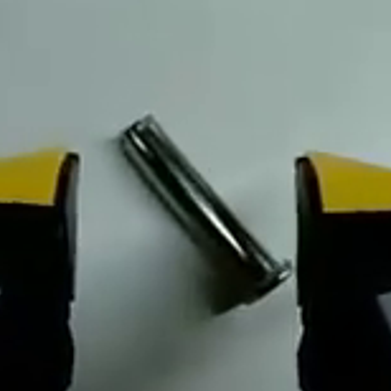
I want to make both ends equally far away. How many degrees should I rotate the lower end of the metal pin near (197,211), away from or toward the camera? turn it toward the camera by 2 degrees
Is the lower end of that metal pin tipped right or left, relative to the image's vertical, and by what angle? right by 40 degrees
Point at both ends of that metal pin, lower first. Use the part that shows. (269,292) and (129,125)
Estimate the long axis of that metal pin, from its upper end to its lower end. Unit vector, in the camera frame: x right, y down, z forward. (0.62, 0.79, 0.00)
